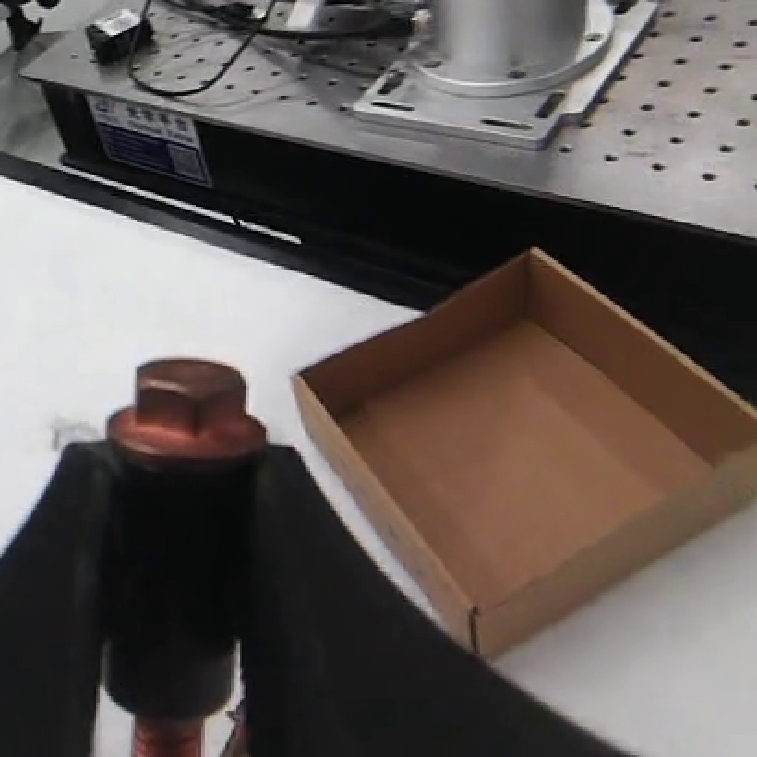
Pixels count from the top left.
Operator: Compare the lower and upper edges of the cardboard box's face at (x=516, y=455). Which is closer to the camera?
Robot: The lower edge
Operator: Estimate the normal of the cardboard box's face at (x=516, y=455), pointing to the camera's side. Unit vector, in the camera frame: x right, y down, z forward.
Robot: (-0.11, -0.63, -0.76)
